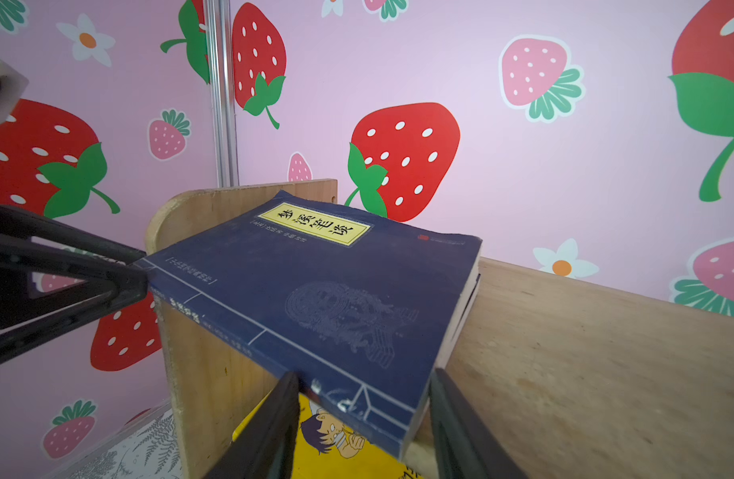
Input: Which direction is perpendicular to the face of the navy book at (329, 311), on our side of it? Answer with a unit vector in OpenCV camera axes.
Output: x=-0.03, y=-0.88, z=-0.47
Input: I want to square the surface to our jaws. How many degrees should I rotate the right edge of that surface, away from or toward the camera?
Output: Turn it away from the camera by 2 degrees
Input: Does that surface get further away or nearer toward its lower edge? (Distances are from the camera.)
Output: Nearer
